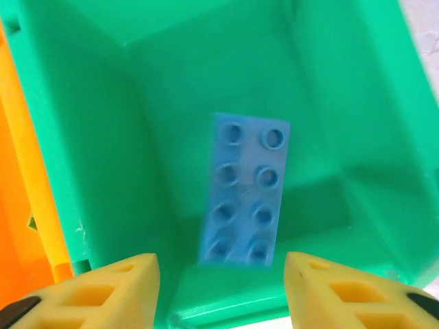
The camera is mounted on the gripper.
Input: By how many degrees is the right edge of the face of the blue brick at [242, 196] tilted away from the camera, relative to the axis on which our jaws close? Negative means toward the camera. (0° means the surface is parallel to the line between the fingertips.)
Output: -8
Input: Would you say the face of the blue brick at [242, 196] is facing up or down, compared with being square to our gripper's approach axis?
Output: Up.
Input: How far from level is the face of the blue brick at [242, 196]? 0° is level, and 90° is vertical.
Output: 3°.
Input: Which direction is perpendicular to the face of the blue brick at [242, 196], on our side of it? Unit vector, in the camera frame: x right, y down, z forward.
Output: (-0.13, -0.02, -0.99)
